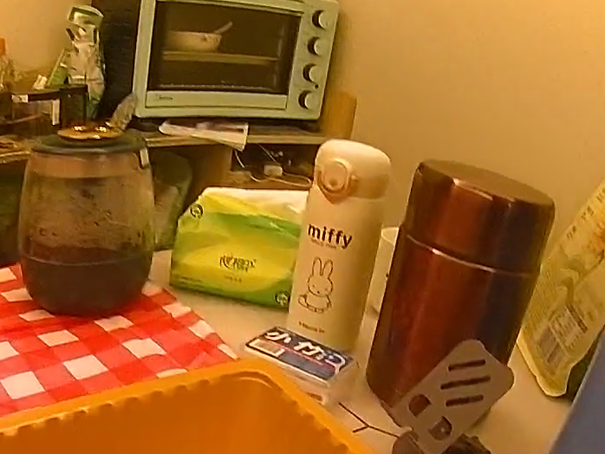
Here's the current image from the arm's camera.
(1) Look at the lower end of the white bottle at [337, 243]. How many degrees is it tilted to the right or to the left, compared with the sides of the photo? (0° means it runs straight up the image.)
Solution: left by 11°
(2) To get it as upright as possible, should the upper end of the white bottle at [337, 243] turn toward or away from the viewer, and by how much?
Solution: 0°
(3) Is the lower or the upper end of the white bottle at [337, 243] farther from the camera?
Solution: lower
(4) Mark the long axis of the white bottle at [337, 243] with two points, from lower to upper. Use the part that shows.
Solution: [318, 345] and [356, 142]
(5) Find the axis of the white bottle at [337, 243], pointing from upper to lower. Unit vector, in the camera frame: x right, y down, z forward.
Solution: x=-0.15, y=0.95, z=0.29
